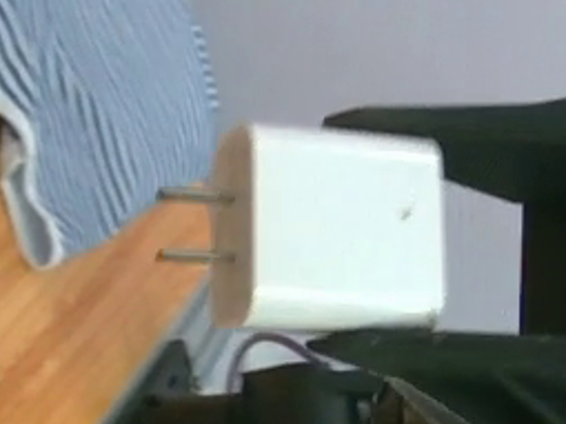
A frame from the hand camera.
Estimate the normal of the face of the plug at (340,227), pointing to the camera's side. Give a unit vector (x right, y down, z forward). [0.37, -0.18, -0.91]
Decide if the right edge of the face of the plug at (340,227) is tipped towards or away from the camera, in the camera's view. Away from the camera
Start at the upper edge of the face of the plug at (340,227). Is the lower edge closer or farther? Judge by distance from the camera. Closer
